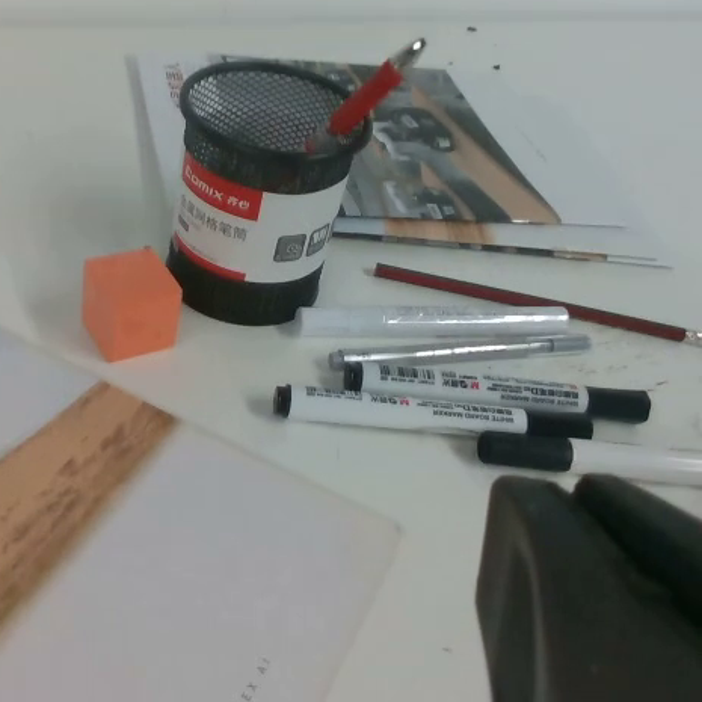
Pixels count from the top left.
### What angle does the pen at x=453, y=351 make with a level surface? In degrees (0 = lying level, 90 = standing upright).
3 degrees

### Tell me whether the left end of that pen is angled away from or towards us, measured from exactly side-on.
Towards

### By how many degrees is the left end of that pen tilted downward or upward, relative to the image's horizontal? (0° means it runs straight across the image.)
Down by 4 degrees

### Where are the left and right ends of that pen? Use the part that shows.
x=328, y=359 and x=589, y=343

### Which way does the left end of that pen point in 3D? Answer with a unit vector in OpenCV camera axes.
[-0.89, 0.05, -0.45]

